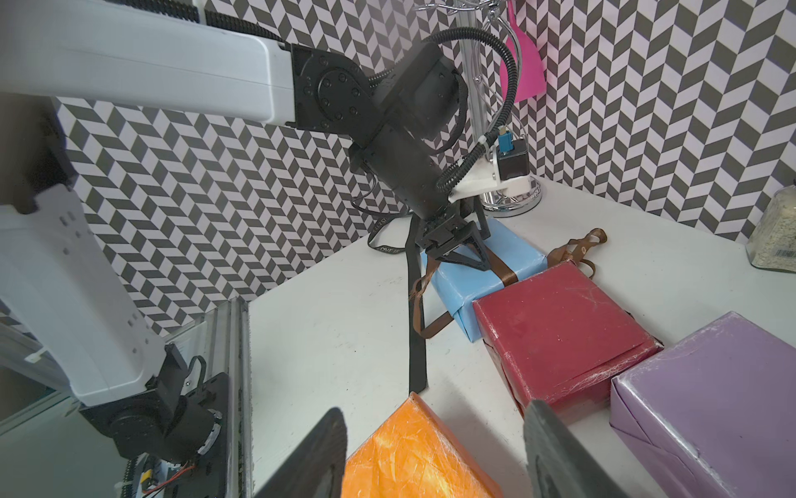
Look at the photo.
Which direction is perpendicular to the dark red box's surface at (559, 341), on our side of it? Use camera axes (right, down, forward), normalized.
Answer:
(-0.29, -0.76, -0.58)
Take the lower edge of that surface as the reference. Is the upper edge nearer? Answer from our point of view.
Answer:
No.
